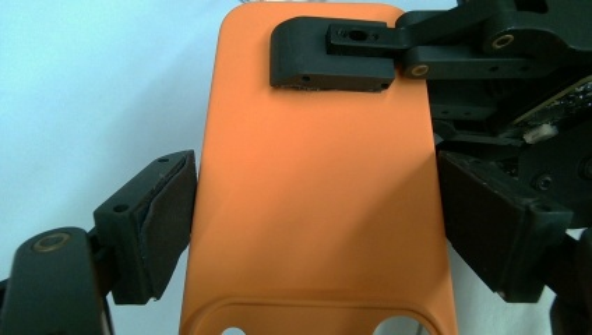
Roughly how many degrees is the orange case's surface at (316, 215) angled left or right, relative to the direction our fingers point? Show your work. Normal (right, down, forward): (0.02, -0.24, -0.97)
Fingers: (0.00, -0.30, 0.95)
Result: 1 degree right.
